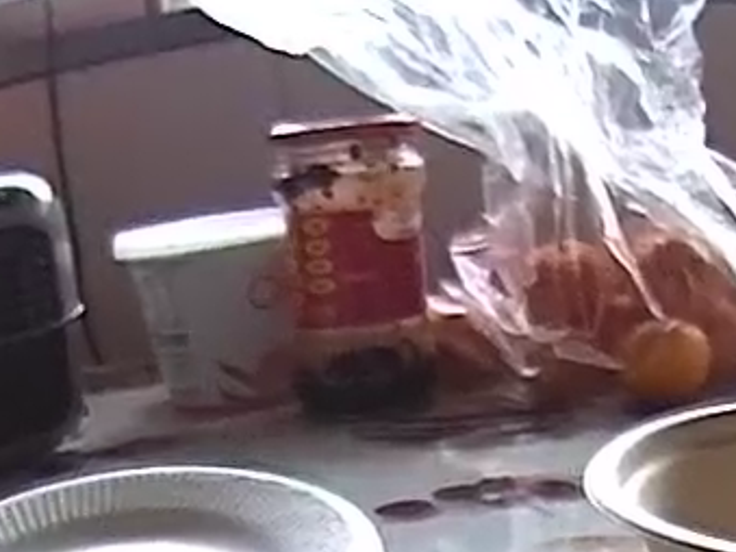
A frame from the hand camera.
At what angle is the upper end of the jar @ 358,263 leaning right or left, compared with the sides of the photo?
1 deg left

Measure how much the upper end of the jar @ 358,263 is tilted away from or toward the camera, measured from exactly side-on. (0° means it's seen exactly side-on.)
7 deg toward

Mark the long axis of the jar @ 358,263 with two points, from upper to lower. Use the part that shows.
355,117 and 361,411

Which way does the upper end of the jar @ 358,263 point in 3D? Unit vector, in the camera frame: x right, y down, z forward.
(-0.03, -0.99, -0.13)

